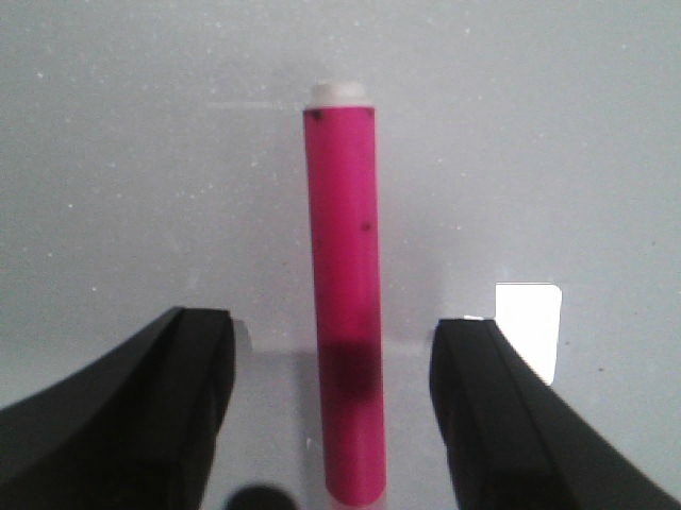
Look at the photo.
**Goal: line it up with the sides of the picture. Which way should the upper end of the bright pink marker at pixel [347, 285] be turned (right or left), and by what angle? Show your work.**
Ends: upper [336, 83]; lower [359, 506]
Result: turn it 3 degrees right

